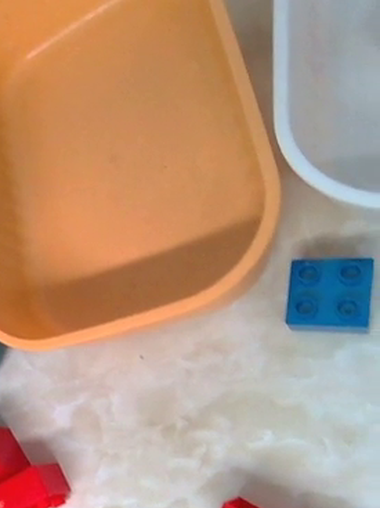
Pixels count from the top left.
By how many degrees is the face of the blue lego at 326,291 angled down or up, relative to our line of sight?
11 degrees up

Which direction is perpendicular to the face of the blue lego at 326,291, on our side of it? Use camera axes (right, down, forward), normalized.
x=-0.25, y=-0.24, z=-0.94

